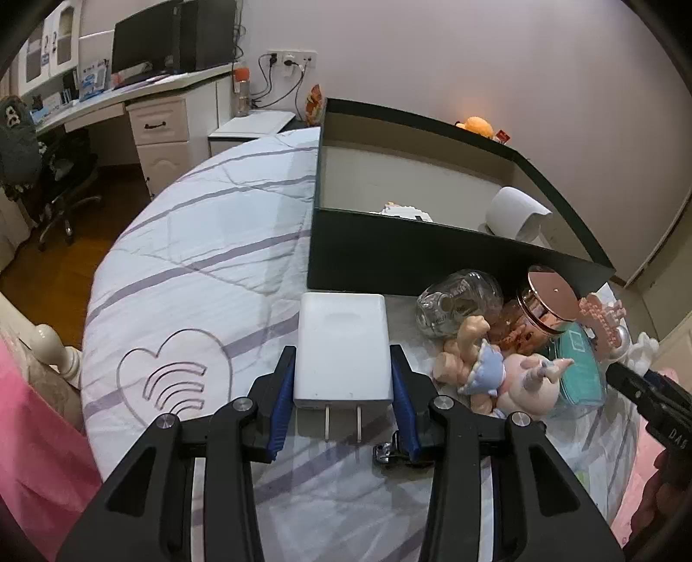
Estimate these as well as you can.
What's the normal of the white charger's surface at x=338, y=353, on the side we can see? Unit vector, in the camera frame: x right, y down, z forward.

x=0.05, y=-0.64, z=-0.76

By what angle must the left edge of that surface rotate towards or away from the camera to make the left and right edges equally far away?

Turn it away from the camera by 2°.

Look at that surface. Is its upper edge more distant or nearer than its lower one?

More distant.

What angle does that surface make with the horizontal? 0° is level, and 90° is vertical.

7°.

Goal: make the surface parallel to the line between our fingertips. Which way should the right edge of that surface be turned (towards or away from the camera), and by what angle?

Turn it towards the camera by 1°.

